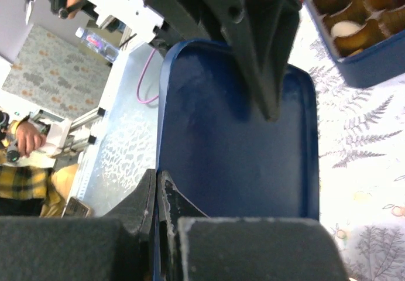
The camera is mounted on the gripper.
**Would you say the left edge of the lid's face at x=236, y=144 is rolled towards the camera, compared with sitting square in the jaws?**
Yes.

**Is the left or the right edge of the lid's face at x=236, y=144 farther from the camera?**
Right.

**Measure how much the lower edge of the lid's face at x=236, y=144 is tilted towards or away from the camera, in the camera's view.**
3 degrees towards.

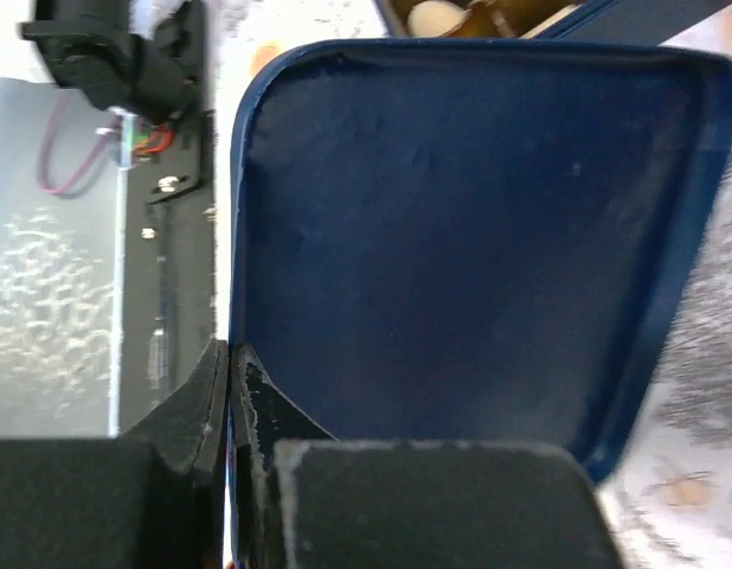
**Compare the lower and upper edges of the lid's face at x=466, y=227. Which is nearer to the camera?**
Upper.

